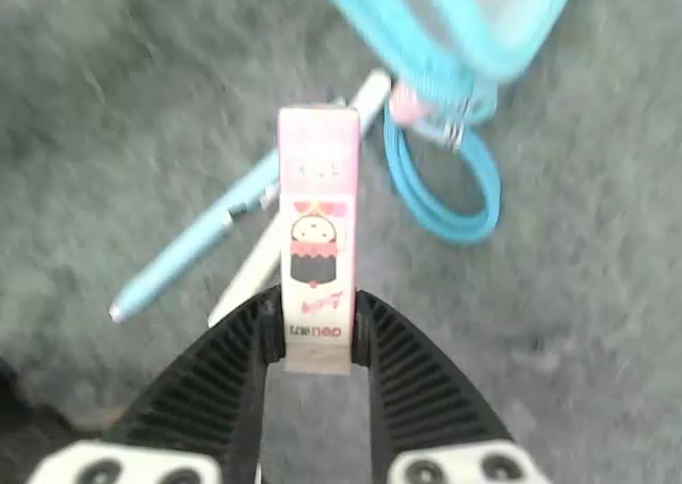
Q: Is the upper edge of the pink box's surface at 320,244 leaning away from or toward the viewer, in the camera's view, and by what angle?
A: Toward by 21 deg
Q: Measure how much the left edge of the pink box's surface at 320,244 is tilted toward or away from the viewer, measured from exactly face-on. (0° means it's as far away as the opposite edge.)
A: Away by 3 deg
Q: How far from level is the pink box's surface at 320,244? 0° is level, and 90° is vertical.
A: 12 deg
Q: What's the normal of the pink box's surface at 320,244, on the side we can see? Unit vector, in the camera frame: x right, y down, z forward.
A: [-0.01, 0.35, -0.94]
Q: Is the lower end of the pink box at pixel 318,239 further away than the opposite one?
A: Yes
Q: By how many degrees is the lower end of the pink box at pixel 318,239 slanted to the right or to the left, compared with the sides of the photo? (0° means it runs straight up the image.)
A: Right by 1 deg
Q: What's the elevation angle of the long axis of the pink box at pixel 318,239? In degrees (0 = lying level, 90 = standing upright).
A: 9 deg
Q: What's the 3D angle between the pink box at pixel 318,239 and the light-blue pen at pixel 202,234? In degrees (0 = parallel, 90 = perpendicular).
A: 48 deg
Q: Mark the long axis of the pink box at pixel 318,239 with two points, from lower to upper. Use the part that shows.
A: 321,373 and 315,106
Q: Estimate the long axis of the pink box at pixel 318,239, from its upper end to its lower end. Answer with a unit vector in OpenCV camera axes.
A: [0.01, 0.93, 0.36]
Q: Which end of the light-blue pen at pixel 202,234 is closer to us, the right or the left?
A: Right
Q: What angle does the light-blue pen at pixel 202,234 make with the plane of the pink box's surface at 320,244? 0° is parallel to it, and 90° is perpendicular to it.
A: 9 deg
